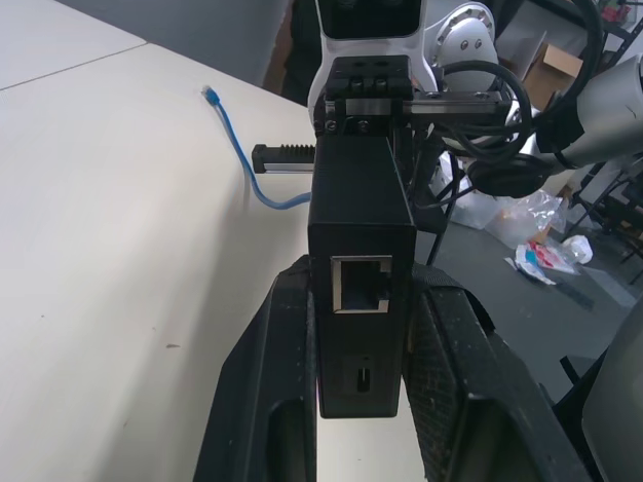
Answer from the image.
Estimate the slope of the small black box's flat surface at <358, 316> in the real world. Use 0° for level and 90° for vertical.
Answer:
80 deg.
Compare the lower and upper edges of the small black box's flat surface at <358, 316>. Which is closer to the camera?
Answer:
The upper edge.
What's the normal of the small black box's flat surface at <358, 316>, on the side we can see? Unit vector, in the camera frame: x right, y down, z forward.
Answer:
(-0.09, 0.39, -0.92)
